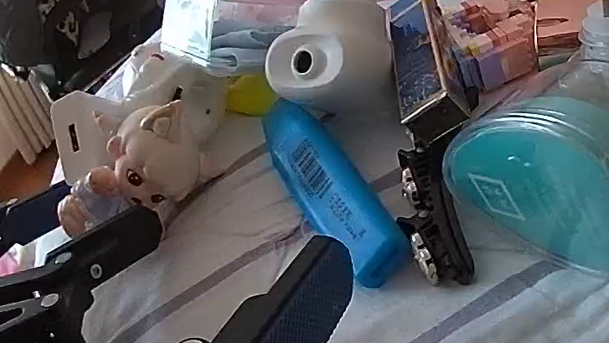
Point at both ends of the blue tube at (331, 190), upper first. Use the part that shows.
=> (273, 103) and (395, 274)
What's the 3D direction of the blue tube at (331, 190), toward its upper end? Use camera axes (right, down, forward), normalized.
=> x=-0.35, y=-0.52, z=0.78
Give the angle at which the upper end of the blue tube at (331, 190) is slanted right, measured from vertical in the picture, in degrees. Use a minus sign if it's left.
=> -35
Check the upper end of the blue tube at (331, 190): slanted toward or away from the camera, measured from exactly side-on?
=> away
